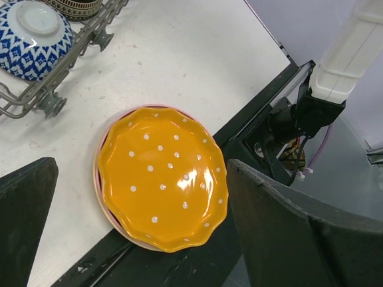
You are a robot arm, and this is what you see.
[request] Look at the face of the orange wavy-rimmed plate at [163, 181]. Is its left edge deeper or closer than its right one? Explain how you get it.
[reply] Normal (right, down, forward): x=0.53, y=-0.33, z=-0.78
Result: Closer.
